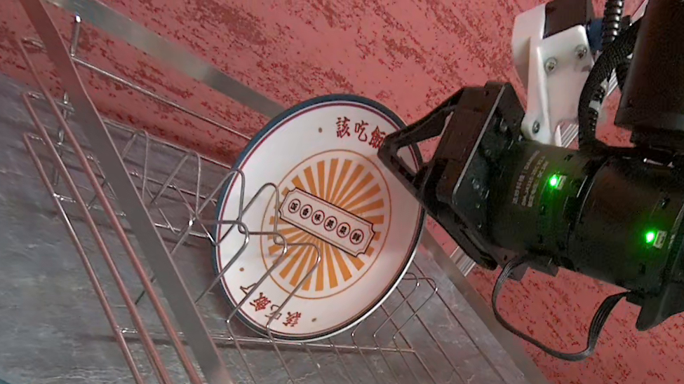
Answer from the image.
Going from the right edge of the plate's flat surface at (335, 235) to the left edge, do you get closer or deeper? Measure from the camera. Deeper.
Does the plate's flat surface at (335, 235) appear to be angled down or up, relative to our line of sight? Up.
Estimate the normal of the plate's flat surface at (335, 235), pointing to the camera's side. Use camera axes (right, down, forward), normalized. x=-0.44, y=-0.49, z=-0.76
